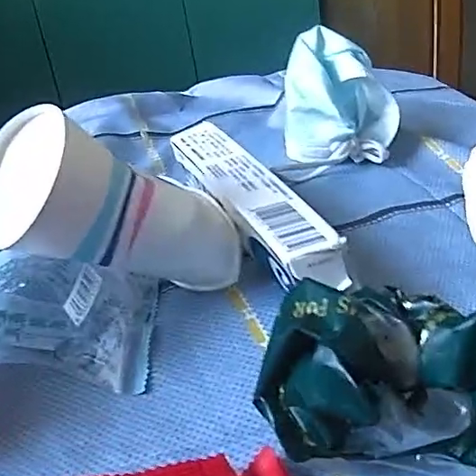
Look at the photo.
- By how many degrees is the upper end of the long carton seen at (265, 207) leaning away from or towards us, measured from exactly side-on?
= 57° away
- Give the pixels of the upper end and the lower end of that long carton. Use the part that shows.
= (182, 127) and (344, 291)
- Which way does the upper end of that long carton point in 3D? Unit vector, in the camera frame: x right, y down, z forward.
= (-0.37, -0.47, 0.80)
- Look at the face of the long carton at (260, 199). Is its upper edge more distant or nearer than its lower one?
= more distant
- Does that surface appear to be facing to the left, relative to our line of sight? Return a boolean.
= true
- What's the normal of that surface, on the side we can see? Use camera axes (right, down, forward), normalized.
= (-0.15, -0.83, -0.53)
